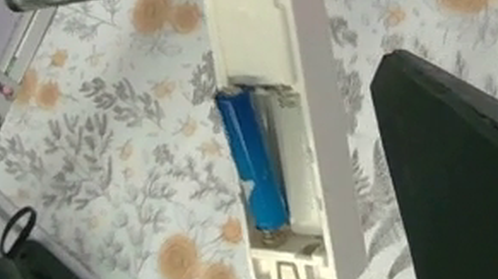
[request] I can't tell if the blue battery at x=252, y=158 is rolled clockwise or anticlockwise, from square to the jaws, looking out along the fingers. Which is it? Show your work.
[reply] Ends: upper x=229, y=86; lower x=276, y=233
Axis, lower to upper (right, down, forward): [-0.29, -0.91, -0.30]
Fingers: [-0.06, -0.89, 0.46]
Result: Anticlockwise.
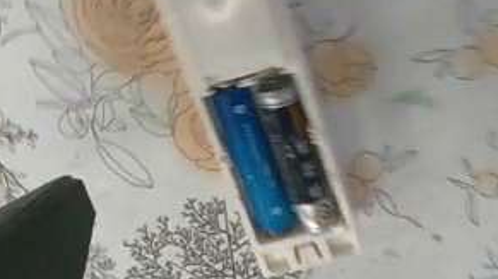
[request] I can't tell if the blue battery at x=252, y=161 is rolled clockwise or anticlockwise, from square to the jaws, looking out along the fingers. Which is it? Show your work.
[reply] Ends: upper x=227, y=87; lower x=278, y=236
Axis, lower to upper (right, down, forward): [-0.30, -0.88, -0.37]
Fingers: [0.05, -0.80, 0.60]
Result: Anticlockwise.
